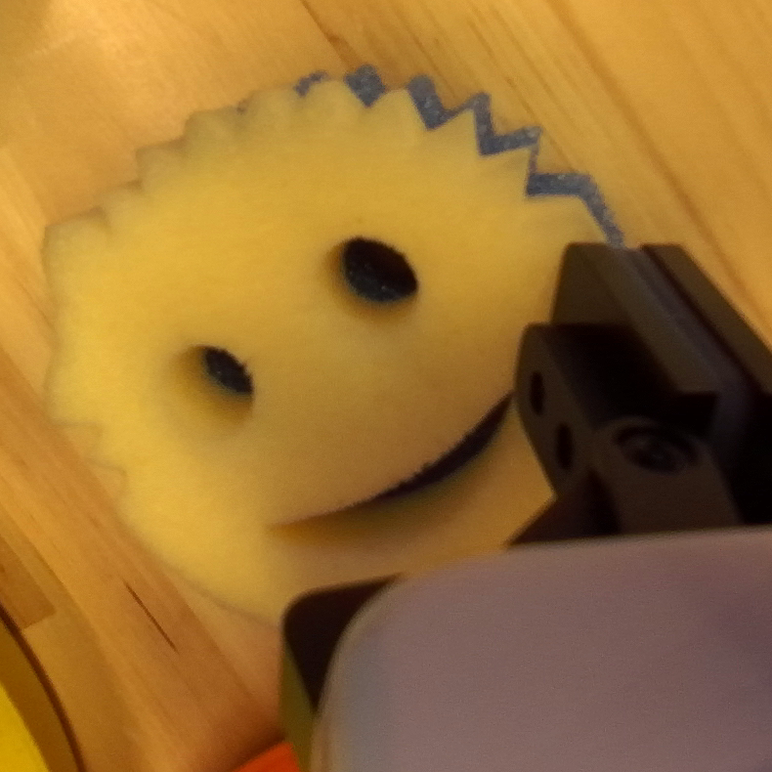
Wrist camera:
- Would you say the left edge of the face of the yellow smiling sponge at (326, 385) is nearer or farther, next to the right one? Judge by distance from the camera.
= Farther
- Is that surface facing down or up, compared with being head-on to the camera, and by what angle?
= 22 degrees down
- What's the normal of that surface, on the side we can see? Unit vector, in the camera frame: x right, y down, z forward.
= [-0.18, 0.37, -0.91]
